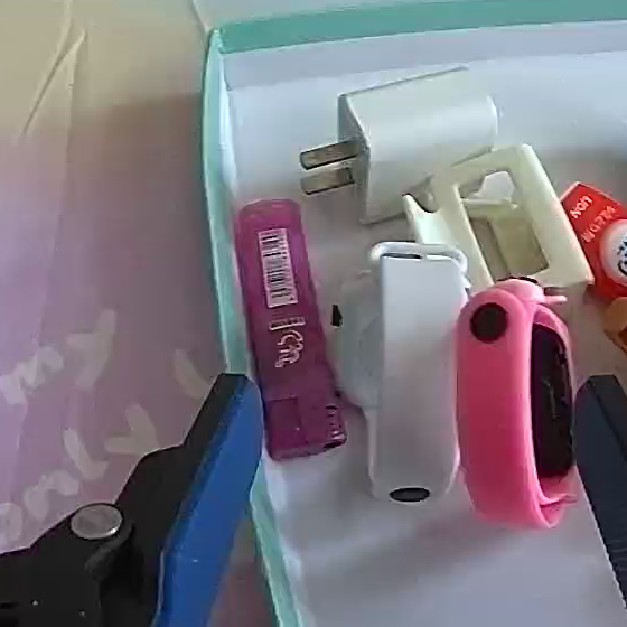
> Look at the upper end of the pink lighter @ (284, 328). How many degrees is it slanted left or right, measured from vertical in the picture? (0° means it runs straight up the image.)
left by 11 deg
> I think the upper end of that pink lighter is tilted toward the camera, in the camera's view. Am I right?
no
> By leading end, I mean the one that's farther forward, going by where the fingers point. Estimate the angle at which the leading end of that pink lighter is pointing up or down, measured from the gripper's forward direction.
up by 41 deg
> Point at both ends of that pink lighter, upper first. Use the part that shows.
(262, 200) and (310, 455)
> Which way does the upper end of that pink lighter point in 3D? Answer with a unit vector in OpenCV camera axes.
(-0.18, -0.88, 0.44)
